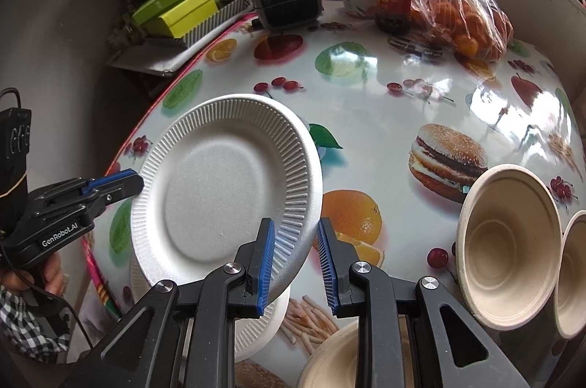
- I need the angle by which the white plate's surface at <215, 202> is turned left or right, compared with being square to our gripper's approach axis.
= left by 20 degrees
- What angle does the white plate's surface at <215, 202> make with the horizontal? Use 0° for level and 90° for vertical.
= 7 degrees
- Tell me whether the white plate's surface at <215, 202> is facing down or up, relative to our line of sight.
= up
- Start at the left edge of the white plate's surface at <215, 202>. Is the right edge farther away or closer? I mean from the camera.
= closer
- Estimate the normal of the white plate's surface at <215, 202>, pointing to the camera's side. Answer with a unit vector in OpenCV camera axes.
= x=-0.28, y=-0.26, z=-0.93
